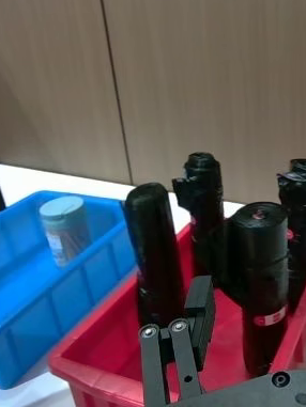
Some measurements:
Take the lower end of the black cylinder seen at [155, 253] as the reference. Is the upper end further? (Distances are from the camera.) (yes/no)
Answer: No
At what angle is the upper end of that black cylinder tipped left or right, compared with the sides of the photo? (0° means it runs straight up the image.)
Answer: 8° left
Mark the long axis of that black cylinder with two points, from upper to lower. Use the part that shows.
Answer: [146, 183] and [165, 326]
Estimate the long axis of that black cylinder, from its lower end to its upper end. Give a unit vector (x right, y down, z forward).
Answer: (-0.13, -0.91, -0.40)
